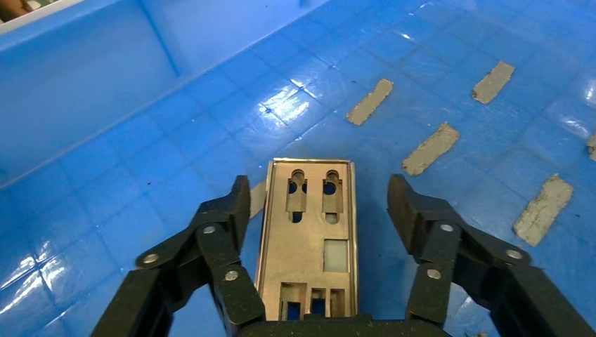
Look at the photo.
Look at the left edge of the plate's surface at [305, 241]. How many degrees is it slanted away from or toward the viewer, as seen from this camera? 4 degrees away
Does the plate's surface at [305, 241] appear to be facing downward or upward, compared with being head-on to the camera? Up
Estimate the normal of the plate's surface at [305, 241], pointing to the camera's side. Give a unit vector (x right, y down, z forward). x=-0.08, y=-0.50, z=-0.86
